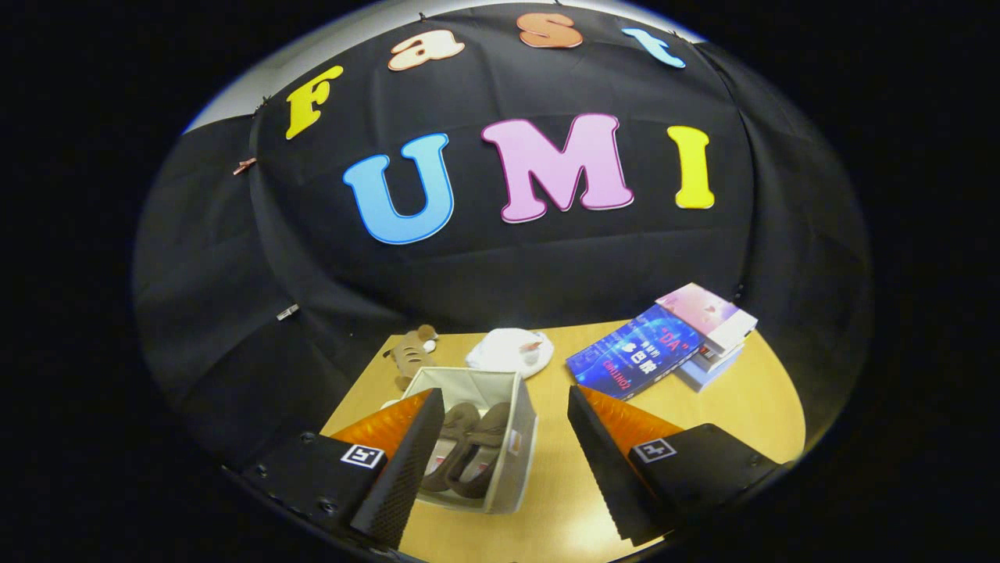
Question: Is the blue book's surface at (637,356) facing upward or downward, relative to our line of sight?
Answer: Up

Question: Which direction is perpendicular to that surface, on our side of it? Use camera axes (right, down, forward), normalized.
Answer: x=-0.48, y=-0.77, z=-0.42

